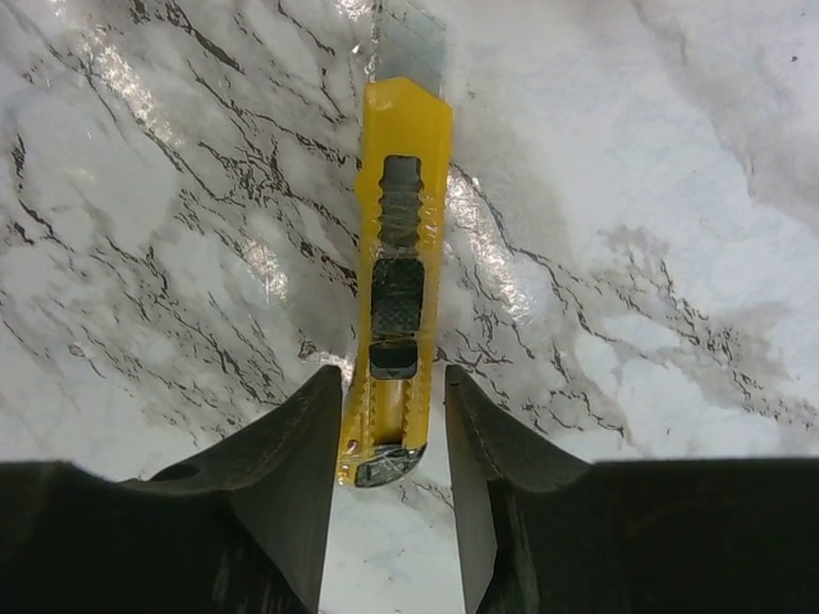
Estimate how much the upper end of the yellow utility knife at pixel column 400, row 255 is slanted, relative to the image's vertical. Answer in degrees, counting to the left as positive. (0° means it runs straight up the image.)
-3
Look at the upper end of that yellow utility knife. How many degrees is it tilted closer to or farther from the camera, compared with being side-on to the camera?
14° closer to the camera.
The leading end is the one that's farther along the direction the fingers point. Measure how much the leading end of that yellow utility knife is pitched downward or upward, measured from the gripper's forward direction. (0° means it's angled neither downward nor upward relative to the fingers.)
58° upward.
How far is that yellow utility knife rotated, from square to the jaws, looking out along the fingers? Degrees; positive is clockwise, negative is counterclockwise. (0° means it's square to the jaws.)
5
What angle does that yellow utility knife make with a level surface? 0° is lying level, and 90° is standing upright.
7°.
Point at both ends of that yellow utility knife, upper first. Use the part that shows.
column 415, row 1 and column 387, row 488
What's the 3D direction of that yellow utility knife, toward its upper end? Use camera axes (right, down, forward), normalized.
x=0.06, y=-0.95, z=-0.29
